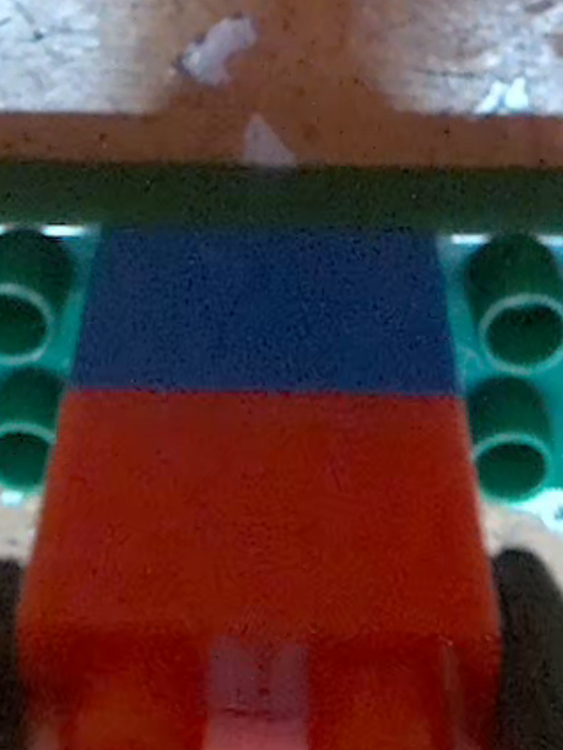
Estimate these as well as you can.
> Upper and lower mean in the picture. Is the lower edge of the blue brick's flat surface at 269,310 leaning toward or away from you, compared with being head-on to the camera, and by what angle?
53° toward.
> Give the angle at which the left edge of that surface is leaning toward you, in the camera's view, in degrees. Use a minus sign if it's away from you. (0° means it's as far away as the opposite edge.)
4
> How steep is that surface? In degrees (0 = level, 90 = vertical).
83°.
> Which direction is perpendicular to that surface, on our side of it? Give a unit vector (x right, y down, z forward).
(0.04, -0.77, -0.64)
